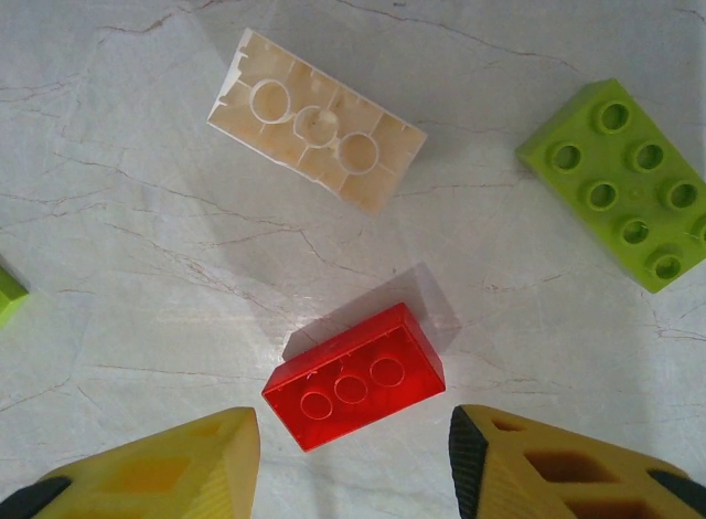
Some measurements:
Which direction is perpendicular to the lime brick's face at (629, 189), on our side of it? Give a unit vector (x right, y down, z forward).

x=-0.14, y=0.27, z=-0.95

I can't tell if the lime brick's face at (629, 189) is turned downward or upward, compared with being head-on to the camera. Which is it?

downward

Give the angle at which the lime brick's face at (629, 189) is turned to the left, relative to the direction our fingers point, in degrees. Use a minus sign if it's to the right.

8

